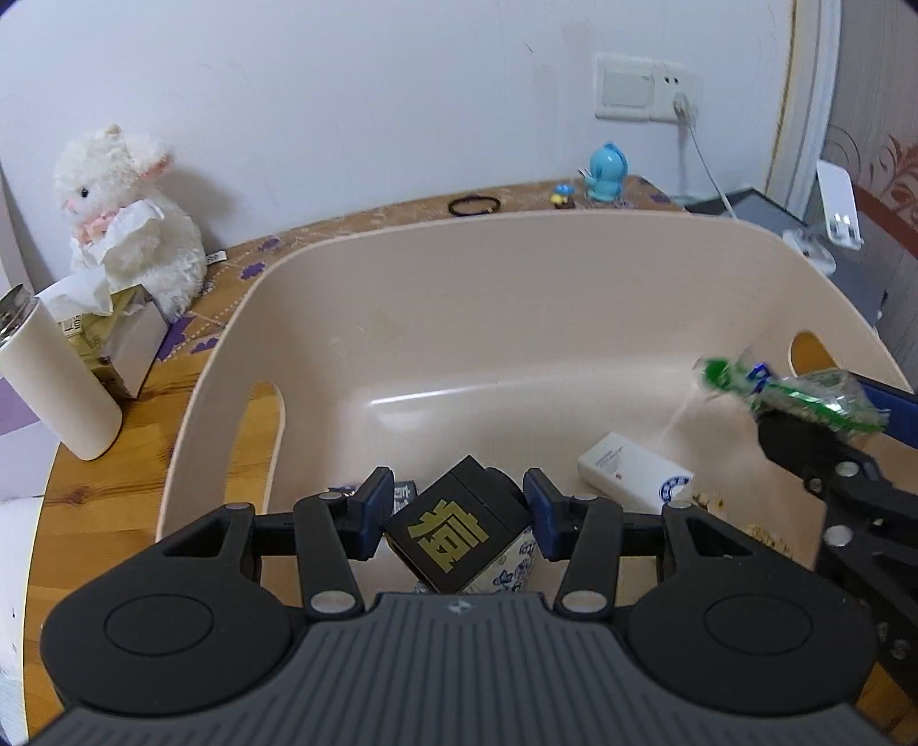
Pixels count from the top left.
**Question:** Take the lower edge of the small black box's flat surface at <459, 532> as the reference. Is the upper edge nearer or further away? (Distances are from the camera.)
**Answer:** Further away.

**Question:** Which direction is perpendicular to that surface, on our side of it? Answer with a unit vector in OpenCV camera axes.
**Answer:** [0.03, -0.60, -0.80]

